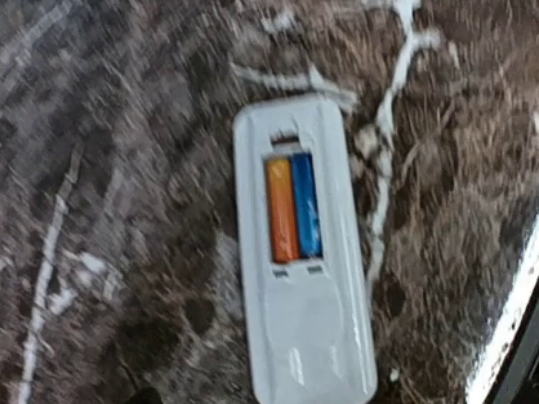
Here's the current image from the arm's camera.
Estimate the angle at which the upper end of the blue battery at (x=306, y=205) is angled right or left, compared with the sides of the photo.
6° left
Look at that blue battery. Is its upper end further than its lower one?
yes
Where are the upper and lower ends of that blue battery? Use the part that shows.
(x=300, y=152) and (x=312, y=257)
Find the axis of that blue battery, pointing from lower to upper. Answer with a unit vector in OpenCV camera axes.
(-0.08, -0.95, 0.29)
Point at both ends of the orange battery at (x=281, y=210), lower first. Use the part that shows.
(x=286, y=262) and (x=277, y=158)
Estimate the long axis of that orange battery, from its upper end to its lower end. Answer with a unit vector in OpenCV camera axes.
(0.07, 0.96, -0.29)
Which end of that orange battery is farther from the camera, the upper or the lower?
the upper end
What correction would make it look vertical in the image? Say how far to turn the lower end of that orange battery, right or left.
turn it 5° left
